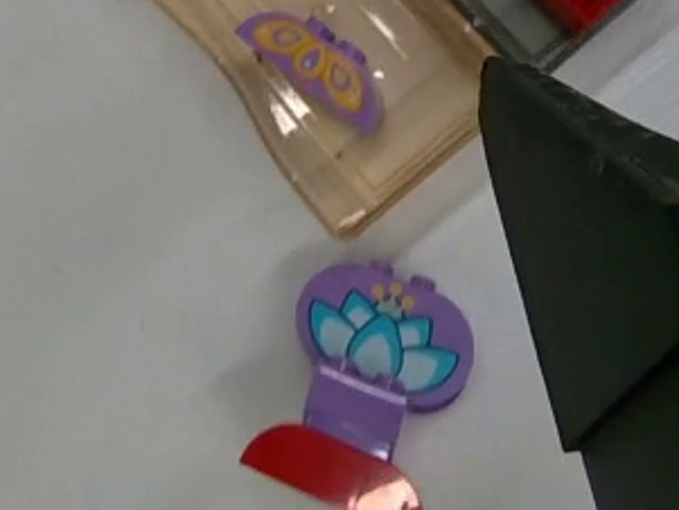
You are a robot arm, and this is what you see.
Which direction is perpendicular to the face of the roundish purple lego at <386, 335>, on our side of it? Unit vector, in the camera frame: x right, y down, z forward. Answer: (-0.06, -0.24, -0.97)
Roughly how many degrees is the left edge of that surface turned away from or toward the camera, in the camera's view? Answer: away by 1 degree
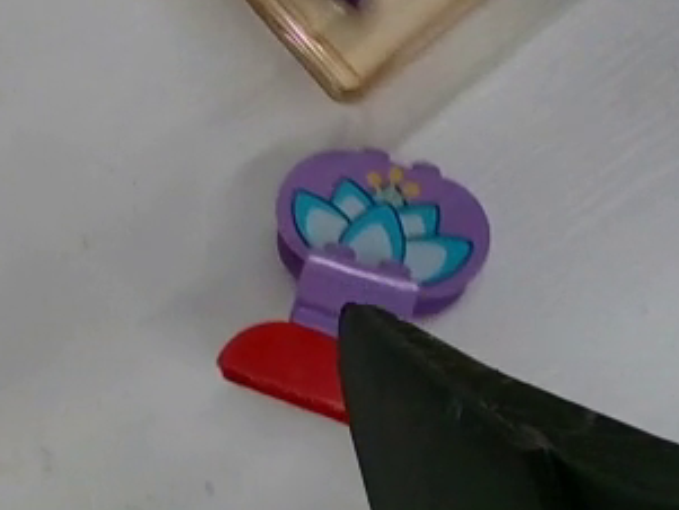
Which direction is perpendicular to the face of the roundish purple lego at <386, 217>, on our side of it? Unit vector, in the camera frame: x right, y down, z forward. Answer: (0.06, -0.28, -0.96)
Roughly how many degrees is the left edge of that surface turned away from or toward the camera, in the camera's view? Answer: toward by 6 degrees
